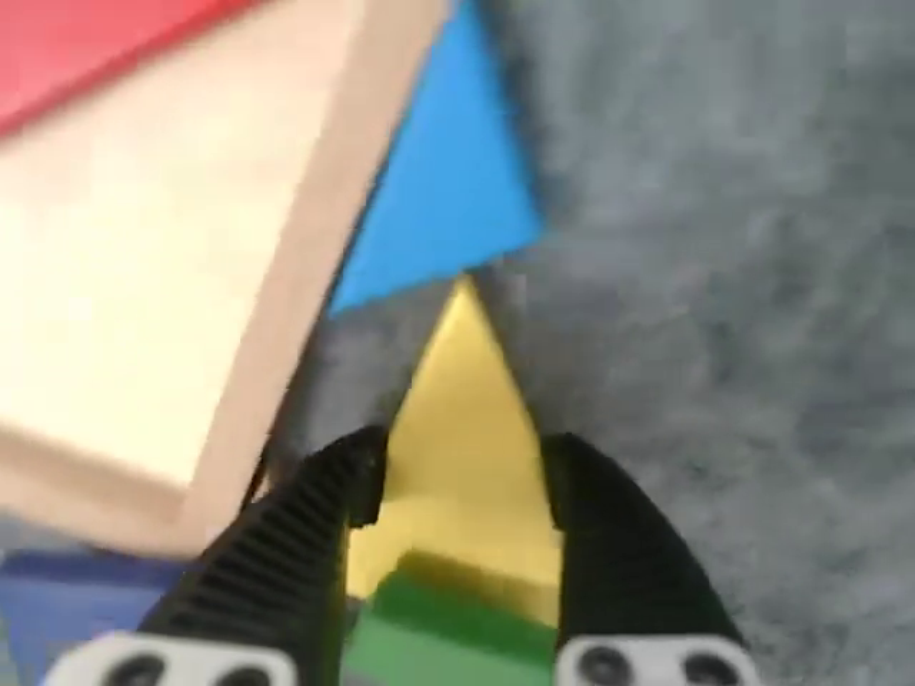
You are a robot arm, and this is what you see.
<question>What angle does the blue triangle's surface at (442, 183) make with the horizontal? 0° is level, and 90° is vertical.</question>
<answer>6°</answer>
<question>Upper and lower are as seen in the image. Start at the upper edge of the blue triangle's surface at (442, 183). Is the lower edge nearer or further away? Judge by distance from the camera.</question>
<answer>further away</answer>
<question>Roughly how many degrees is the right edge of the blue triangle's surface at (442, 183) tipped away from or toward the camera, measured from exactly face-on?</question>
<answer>6° toward</answer>
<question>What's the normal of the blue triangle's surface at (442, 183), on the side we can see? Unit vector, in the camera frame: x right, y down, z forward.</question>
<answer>[-0.09, 0.44, -0.89]</answer>
